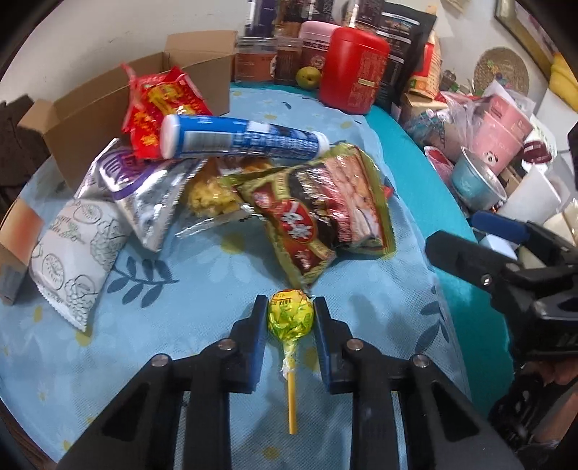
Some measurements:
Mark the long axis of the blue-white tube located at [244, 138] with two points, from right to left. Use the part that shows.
[328, 151] and [160, 137]
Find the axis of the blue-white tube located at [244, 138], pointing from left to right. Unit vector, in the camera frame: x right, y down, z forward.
(0.68, -0.19, 0.70)
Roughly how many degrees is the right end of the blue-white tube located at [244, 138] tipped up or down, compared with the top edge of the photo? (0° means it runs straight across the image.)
down by 5°
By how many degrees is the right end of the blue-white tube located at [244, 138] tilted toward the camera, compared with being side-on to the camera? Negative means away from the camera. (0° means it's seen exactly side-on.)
-41
